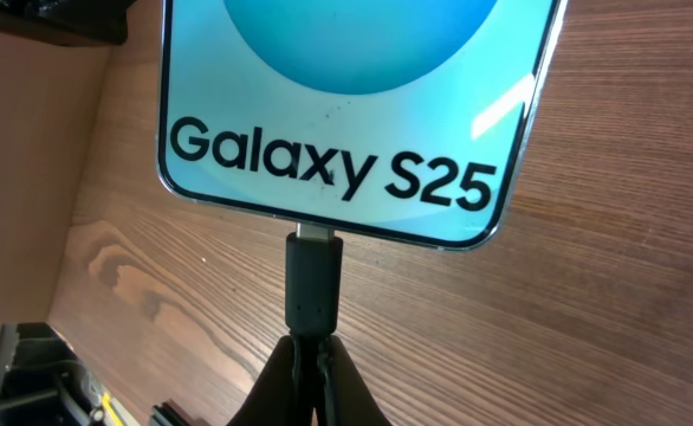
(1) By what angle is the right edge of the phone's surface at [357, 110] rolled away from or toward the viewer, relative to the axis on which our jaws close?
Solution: toward by 10 deg
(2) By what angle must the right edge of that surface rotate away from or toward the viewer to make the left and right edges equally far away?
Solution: turn it away from the viewer by 4 deg
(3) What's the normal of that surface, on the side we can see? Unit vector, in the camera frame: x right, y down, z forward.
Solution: x=-0.09, y=0.23, z=-0.97
